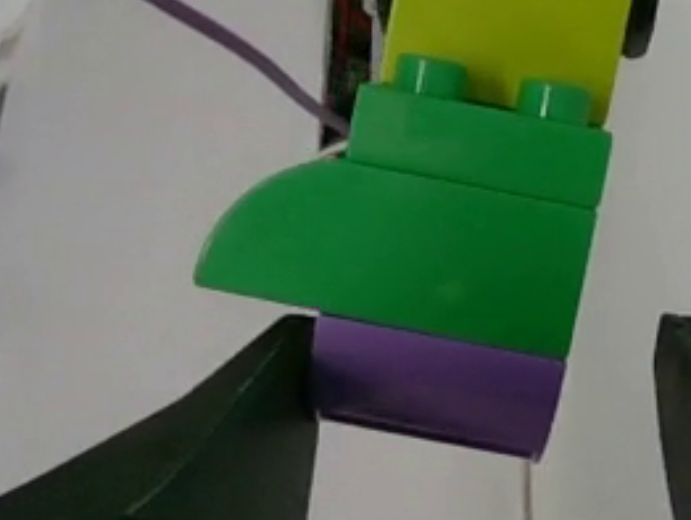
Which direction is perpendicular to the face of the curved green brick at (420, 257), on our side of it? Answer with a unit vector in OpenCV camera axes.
[-0.19, 0.17, -0.97]
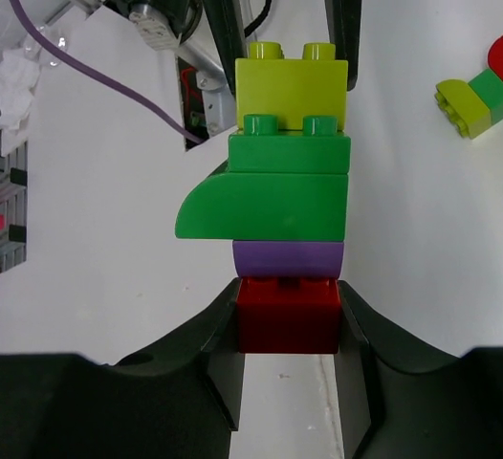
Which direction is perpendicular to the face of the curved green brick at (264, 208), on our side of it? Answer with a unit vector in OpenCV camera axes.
[-0.14, 0.35, -0.93]
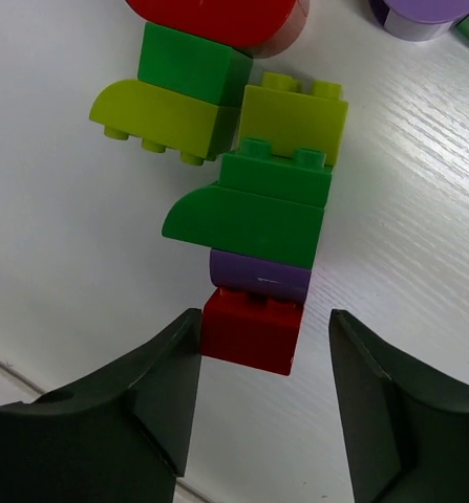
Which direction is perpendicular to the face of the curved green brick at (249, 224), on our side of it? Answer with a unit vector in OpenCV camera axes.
[-0.21, 0.27, -0.94]
